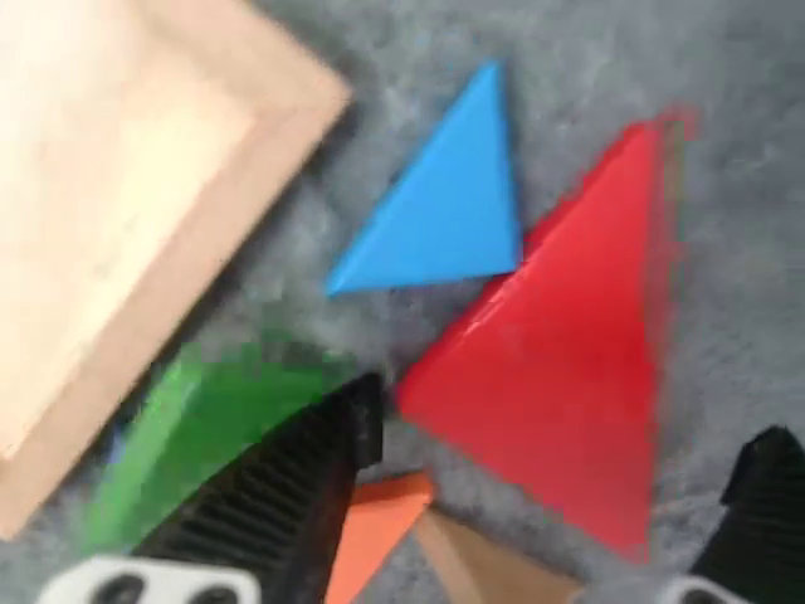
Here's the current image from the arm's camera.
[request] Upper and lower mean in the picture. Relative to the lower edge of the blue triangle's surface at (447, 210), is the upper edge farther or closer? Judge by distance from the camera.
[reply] Closer
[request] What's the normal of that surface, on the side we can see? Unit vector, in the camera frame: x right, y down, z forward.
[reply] [0.00, 0.37, -0.93]
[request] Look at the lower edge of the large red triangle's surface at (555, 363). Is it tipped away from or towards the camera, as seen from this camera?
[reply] Away
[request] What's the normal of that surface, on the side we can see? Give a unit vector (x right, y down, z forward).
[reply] [0.06, 0.43, -0.90]
